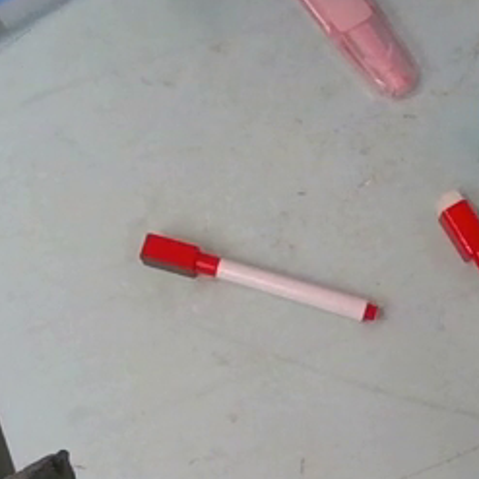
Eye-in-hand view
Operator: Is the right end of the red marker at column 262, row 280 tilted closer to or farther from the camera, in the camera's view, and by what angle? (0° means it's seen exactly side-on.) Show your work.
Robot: Ends: right column 379, row 314; left column 142, row 246
Axis, left to right (right, down, forward): x=0.96, y=0.27, z=-0.12
Result: 5° closer
